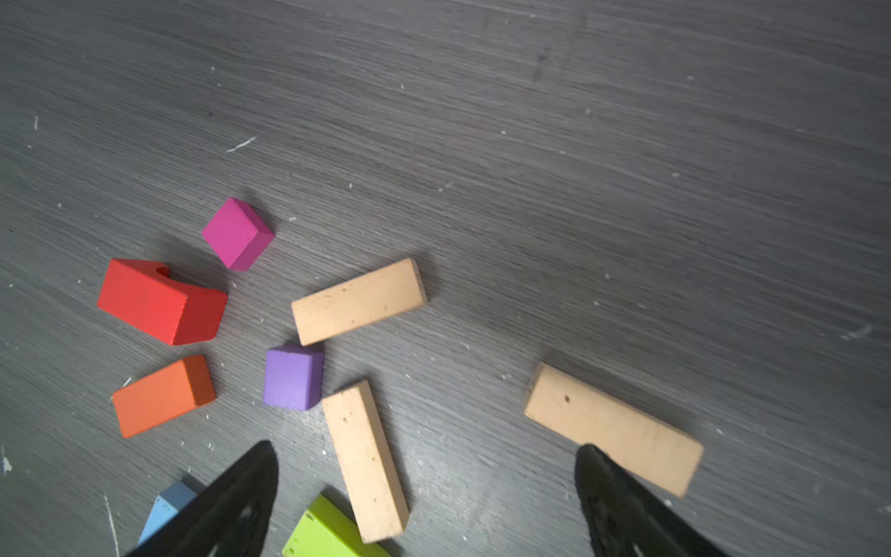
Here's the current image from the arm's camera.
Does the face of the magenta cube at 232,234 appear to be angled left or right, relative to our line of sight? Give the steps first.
Normal (right, down, forward): (-0.14, -0.04, -0.99)
Result: Left
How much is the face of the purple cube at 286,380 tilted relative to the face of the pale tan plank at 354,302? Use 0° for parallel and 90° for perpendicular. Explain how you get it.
Normal (right, down, forward): (-0.09, -0.04, -1.00)
Other normal: (-0.14, -0.03, -0.99)
Result: 3°
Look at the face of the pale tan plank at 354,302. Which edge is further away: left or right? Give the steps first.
Normal (right, down, forward): (-0.14, -0.03, -0.99)
Result: Left
